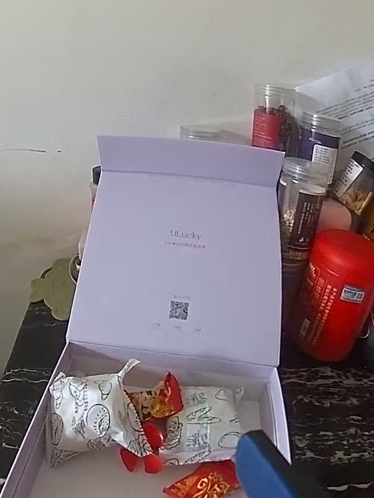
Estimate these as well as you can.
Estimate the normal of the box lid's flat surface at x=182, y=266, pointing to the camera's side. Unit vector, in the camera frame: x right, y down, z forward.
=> x=0.07, y=-0.47, z=-0.88
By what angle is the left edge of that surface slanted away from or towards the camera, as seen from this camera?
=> 4° towards.
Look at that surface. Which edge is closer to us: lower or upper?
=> Lower.
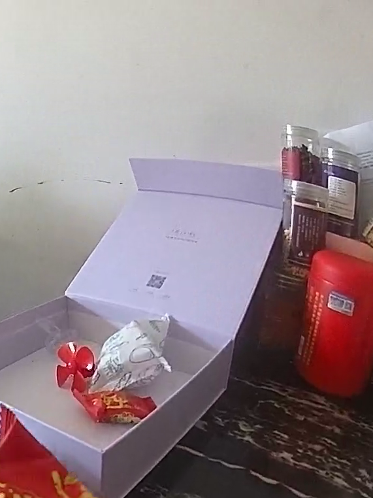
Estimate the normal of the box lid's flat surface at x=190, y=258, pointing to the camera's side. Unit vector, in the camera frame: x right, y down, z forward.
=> x=-0.18, y=-0.73, z=-0.66
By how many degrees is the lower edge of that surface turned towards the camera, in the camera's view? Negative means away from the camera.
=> 46
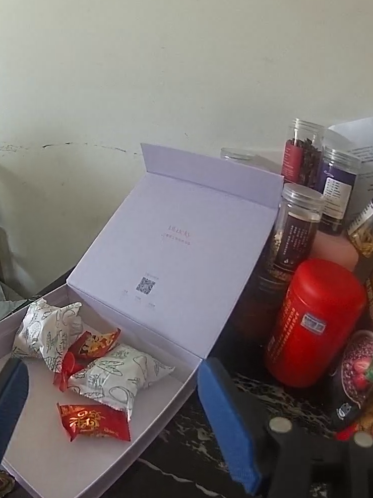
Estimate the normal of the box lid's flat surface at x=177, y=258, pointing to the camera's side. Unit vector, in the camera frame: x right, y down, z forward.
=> x=-0.15, y=-0.52, z=-0.84
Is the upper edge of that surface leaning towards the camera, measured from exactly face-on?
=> Nope.
